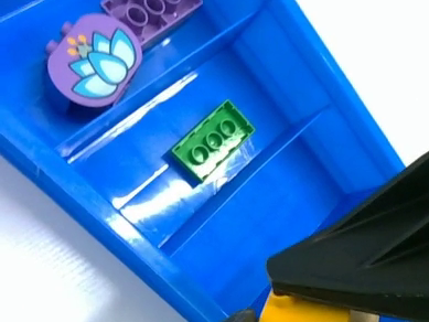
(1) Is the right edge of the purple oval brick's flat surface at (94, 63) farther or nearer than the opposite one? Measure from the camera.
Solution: farther
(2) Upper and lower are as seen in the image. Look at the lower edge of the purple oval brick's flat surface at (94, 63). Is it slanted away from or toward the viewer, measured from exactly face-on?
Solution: toward
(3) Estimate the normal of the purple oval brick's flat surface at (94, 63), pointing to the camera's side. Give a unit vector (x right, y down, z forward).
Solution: (0.35, -0.26, -0.90)
